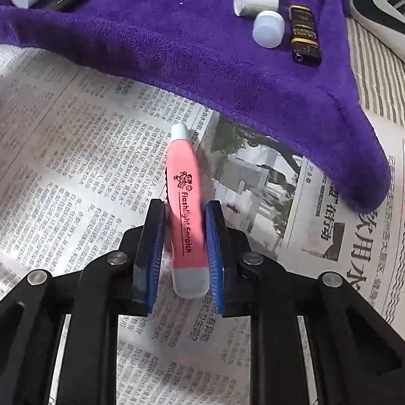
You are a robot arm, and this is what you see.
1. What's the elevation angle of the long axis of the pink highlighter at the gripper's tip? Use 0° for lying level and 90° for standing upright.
1 degree
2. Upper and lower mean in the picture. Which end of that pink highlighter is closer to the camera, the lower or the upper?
the lower end
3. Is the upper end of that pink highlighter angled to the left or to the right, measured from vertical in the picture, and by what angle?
5 degrees to the left
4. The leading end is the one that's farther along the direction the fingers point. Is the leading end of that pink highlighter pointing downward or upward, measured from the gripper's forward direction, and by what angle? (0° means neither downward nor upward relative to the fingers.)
47 degrees upward
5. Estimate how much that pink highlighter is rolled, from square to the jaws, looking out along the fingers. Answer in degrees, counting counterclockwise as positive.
6
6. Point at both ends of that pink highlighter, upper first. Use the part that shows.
178,123 and 193,298
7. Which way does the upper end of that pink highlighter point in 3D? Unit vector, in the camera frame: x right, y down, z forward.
(-0.11, -0.96, 0.25)
